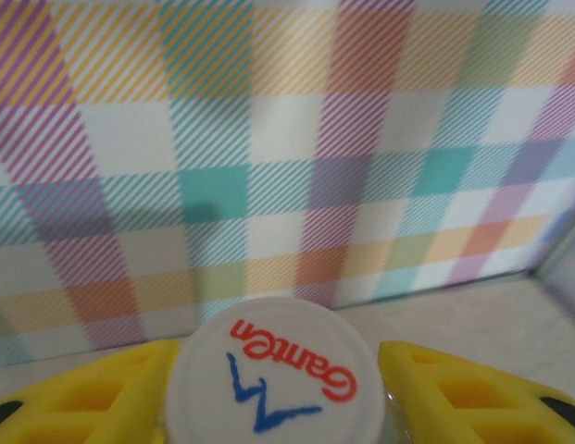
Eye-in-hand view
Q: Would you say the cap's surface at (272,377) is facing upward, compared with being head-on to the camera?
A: yes
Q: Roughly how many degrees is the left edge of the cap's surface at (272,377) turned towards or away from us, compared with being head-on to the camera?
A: 0°
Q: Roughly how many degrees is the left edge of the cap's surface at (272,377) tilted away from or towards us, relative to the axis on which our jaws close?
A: towards by 1°
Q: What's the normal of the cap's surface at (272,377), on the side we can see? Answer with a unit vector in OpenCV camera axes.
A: (0.03, -0.78, -0.62)
